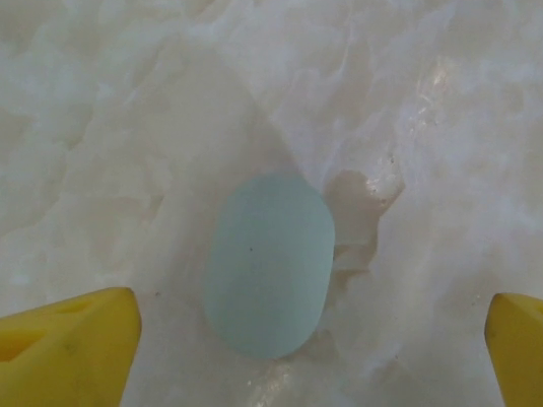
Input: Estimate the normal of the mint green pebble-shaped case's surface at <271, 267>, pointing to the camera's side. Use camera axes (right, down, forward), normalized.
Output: [-0.10, 0.00, -0.99]
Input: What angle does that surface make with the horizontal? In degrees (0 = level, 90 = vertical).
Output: 4°
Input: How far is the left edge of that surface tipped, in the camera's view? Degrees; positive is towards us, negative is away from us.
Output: -6
